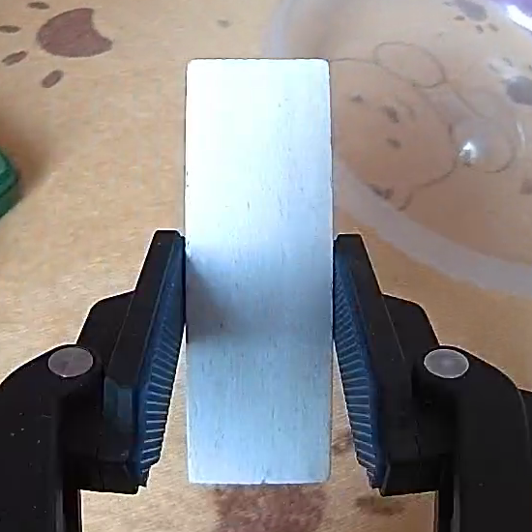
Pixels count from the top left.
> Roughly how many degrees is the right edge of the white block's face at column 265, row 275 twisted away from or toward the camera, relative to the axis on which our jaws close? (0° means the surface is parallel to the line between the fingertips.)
toward the camera by 1 deg
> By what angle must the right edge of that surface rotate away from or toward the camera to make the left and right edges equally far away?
turn it toward the camera by 1 deg
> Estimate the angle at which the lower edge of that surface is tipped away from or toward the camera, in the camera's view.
away from the camera by 4 deg
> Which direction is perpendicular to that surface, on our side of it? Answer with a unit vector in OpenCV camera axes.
[0.01, 0.05, -1.00]
